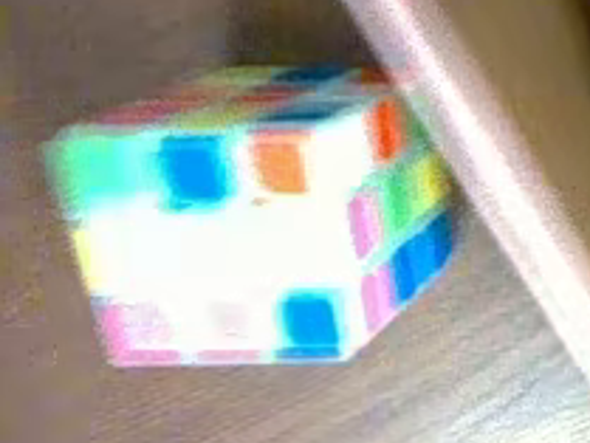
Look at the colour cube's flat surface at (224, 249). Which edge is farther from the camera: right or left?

The left edge.

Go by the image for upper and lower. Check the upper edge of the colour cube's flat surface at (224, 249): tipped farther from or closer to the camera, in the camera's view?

Closer to the camera.

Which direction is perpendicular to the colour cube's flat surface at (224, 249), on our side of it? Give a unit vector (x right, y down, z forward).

[-0.48, 0.35, -0.81]

